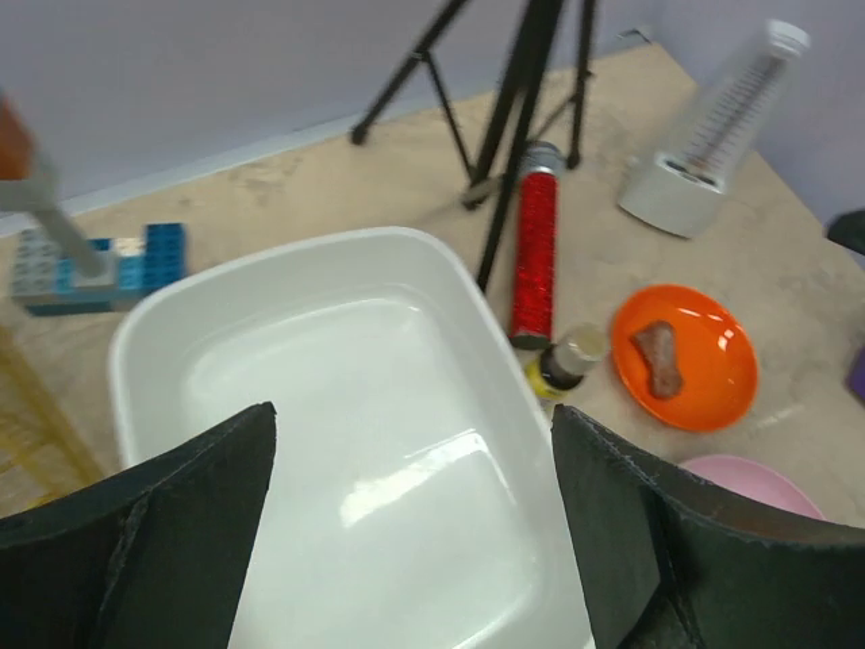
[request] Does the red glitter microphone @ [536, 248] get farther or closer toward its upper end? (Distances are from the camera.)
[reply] farther
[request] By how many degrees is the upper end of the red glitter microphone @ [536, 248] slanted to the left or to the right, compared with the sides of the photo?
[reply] right by 2 degrees
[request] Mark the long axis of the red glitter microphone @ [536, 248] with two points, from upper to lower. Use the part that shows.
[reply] [540, 142] and [532, 349]
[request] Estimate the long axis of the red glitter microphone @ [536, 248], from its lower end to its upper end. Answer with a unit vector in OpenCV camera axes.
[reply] x=0.11, y=-0.91, z=0.40
